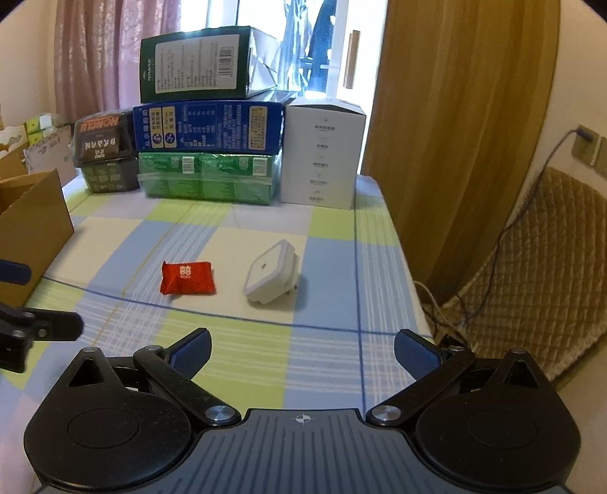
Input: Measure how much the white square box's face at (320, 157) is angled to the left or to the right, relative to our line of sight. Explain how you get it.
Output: Normal (right, down, forward): x=-0.05, y=0.59, z=-0.80
Result: 0 degrees
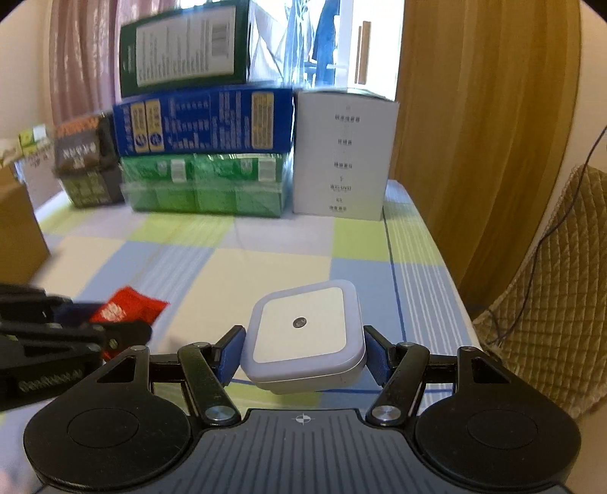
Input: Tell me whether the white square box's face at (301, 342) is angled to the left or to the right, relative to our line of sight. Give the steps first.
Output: Normal (right, down, forward): x=-0.29, y=-0.82, z=-0.50
Result: Left
